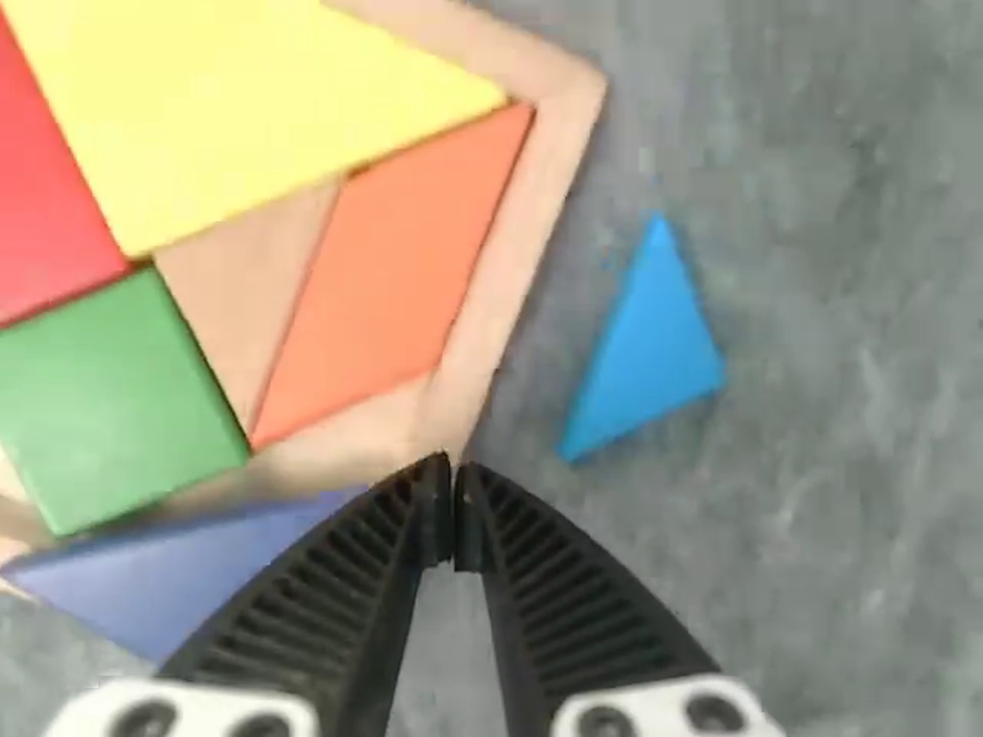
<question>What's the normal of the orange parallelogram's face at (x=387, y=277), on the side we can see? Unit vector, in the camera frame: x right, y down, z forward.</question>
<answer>[0.12, 0.14, -0.98]</answer>
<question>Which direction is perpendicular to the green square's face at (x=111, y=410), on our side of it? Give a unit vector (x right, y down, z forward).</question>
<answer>[0.07, 0.13, -0.99]</answer>
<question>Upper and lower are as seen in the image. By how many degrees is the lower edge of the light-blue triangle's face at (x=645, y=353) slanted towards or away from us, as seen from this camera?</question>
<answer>away by 8 degrees</answer>
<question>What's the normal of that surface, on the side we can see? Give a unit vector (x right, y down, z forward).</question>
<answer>[0.06, 0.15, -0.99]</answer>
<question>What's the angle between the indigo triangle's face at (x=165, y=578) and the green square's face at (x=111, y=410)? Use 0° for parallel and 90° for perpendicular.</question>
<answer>4 degrees</answer>
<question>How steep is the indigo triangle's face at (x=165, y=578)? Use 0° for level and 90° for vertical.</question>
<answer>3 degrees</answer>
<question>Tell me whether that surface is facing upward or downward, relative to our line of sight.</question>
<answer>down</answer>
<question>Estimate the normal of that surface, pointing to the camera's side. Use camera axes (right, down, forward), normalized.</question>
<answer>[0.14, 0.13, -0.98]</answer>
